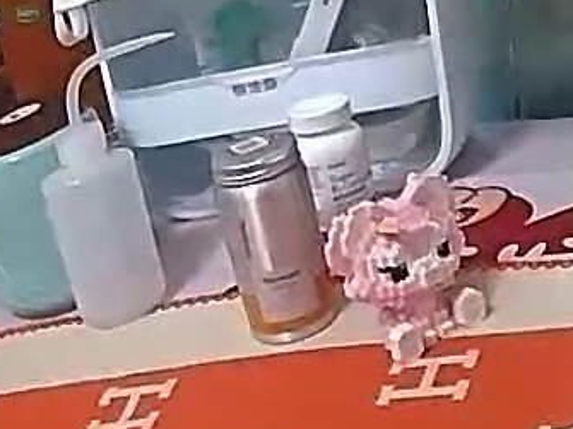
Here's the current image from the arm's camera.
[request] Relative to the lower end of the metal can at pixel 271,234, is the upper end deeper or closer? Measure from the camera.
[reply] closer
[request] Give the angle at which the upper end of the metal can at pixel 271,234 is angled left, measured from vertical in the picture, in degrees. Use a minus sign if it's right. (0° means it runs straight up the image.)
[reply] 14
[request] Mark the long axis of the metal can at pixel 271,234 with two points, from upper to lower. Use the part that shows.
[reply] 246,130 and 299,339
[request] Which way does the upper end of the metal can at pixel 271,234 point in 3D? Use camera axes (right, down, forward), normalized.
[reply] x=-0.25, y=-0.92, z=-0.30
